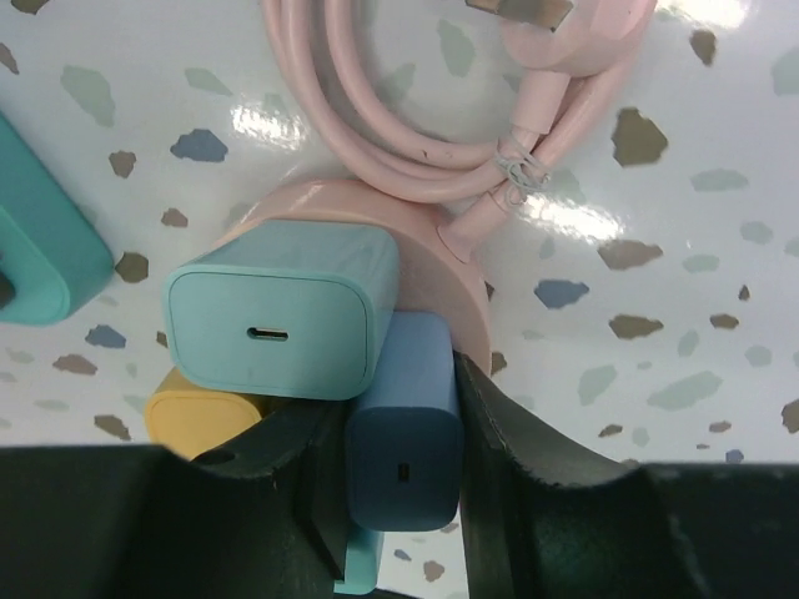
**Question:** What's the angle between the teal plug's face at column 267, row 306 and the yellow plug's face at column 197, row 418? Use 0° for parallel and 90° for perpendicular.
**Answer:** 6°

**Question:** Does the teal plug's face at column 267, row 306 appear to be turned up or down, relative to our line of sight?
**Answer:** down

